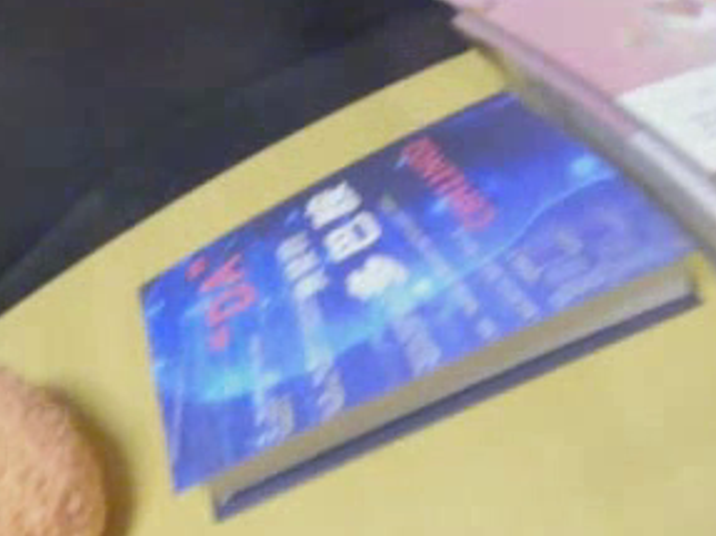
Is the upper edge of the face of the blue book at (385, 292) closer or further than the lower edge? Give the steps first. Normal (right, down, forward): (-0.45, -0.63, -0.64)
Result: Further
